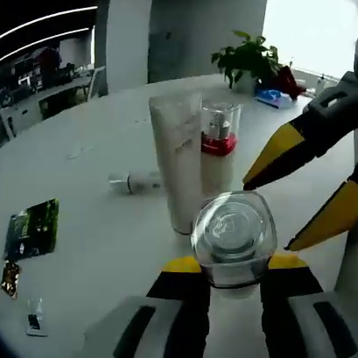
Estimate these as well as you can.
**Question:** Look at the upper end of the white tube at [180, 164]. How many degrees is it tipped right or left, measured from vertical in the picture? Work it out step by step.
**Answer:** Ends: upper [177, 93]; lower [188, 234]
Result: Left by 4 degrees.

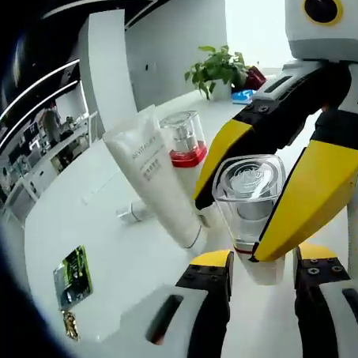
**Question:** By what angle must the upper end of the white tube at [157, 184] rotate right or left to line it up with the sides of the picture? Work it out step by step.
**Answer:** Ends: upper [127, 116]; lower [197, 247]
Result: Turn it right by 28 degrees.

